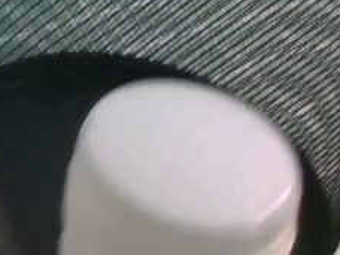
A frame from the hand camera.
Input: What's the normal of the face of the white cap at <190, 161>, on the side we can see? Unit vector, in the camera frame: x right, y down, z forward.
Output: (0.16, -0.71, -0.68)
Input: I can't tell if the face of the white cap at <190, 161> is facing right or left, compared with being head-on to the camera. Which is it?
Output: Right.
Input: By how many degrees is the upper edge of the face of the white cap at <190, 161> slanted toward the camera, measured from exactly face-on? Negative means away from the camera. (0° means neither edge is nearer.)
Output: -45
